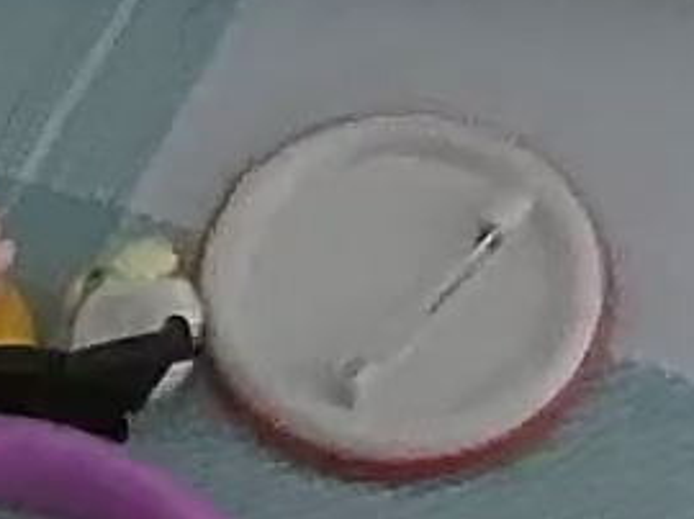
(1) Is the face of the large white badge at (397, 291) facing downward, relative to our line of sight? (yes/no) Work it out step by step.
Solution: Normal (right, down, forward): x=-0.05, y=-0.57, z=-0.82
Result: no
